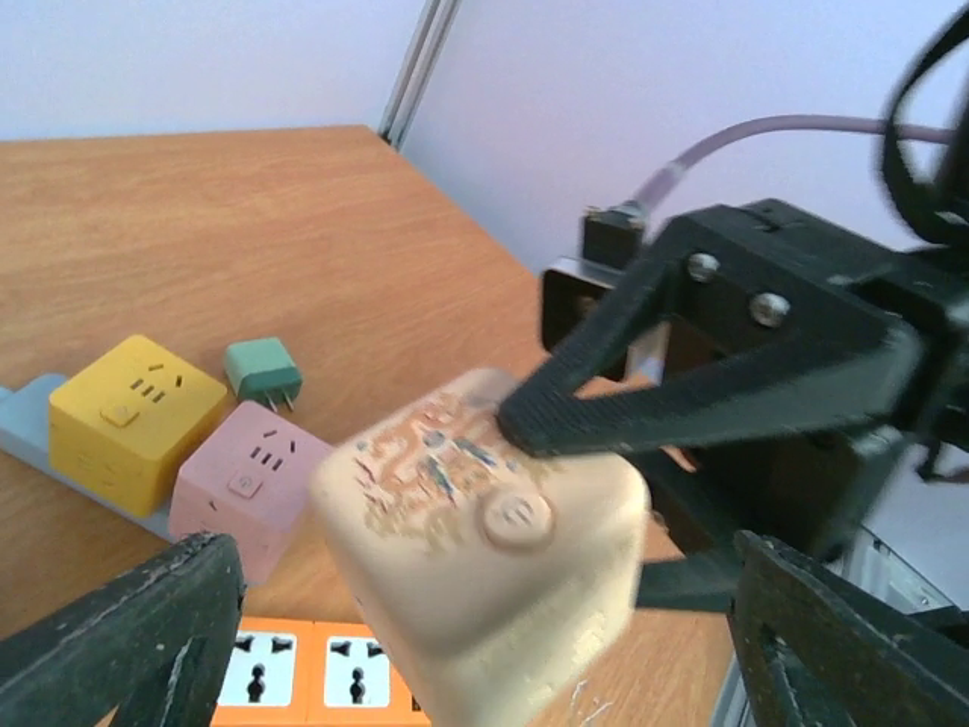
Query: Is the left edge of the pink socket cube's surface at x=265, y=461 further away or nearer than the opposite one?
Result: nearer
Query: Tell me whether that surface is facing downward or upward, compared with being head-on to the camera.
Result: upward
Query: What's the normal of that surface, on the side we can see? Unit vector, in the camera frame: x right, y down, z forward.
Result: [0.43, -0.66, -0.62]
